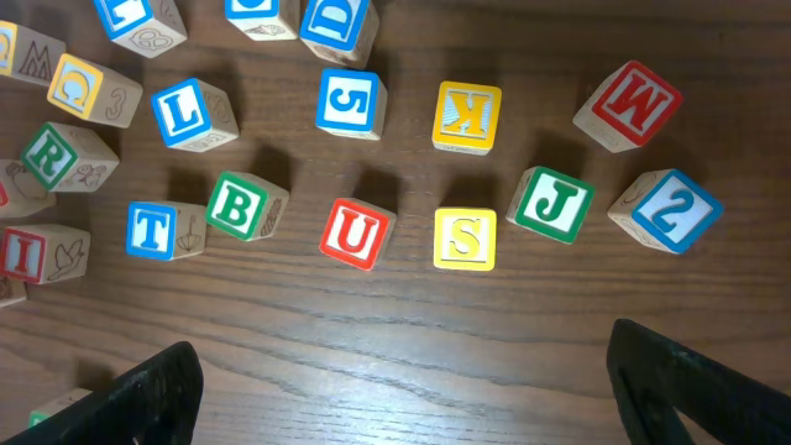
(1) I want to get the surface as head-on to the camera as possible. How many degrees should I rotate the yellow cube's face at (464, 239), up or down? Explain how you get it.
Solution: Normal (right, down, forward): x=-0.14, y=0.06, z=-0.99
Result: Turn it up by 6°.
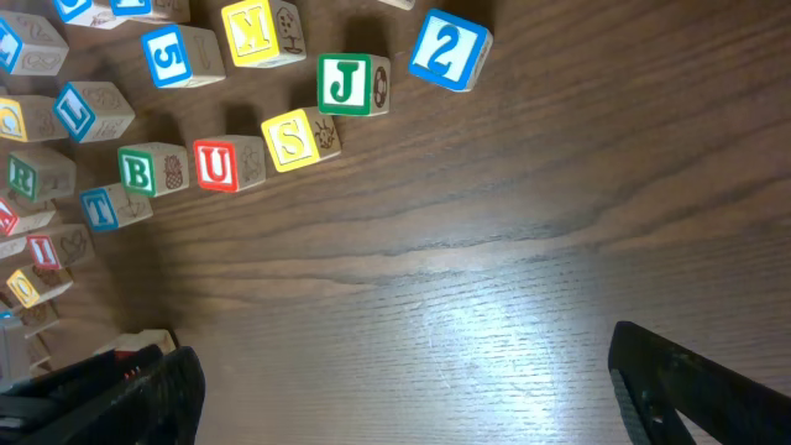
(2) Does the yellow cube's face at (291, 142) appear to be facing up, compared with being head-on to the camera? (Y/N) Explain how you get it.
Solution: Normal (right, down, forward): x=-0.31, y=0.30, z=-0.90
Result: N
